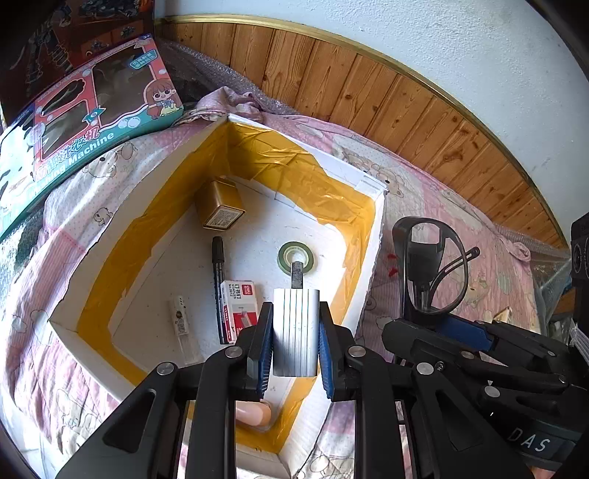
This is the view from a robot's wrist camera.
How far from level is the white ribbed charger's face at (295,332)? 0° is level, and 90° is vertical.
23°
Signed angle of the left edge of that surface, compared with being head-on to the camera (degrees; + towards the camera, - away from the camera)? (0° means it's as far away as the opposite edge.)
-1
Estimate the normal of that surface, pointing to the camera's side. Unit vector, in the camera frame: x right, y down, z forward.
x=-0.02, y=-0.21, z=-0.98
